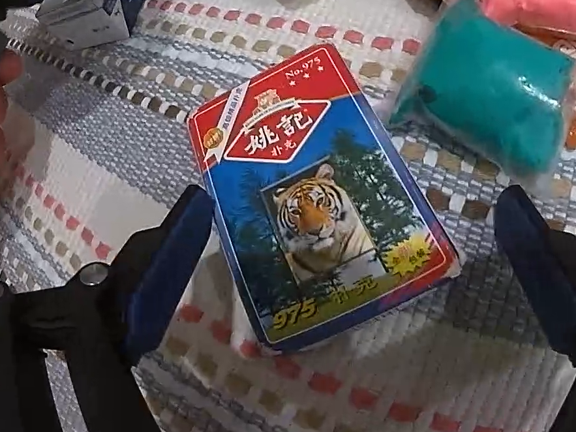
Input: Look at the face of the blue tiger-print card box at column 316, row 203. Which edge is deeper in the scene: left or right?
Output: Left.
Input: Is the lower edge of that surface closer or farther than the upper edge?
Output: Closer.
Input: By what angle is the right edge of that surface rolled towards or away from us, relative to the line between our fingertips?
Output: Towards by 9 degrees.
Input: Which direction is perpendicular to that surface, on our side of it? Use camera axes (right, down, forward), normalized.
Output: x=-0.31, y=-0.23, z=-0.92
